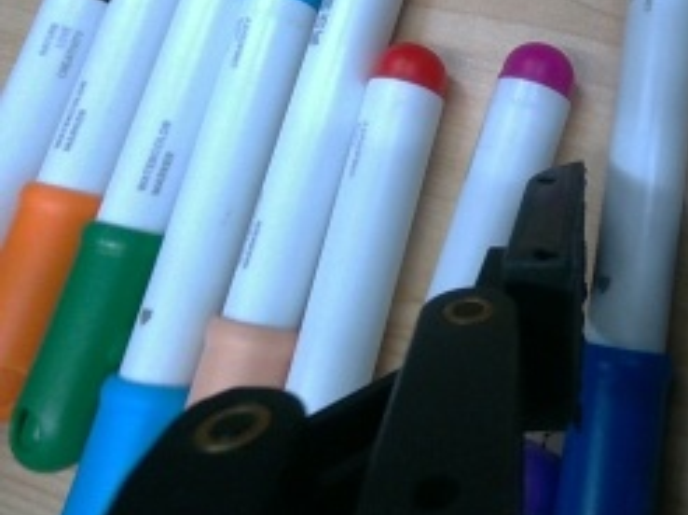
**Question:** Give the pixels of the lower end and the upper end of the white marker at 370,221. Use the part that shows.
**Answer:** 321,411 and 417,45

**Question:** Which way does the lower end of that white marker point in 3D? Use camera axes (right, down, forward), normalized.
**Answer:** x=-0.23, y=0.97, z=0.01

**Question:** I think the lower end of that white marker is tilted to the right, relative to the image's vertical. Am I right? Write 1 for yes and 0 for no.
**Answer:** 0

